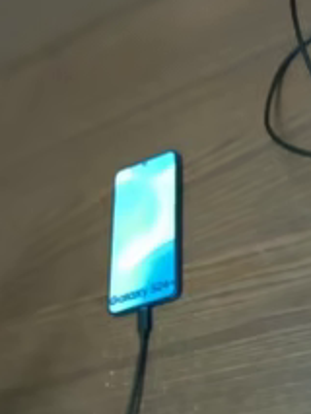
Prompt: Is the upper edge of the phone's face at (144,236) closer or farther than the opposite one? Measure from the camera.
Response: farther

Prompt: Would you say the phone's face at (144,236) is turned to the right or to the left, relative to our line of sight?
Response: to the left

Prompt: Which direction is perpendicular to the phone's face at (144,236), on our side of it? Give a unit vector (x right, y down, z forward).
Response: x=-0.59, y=-0.46, z=-0.66

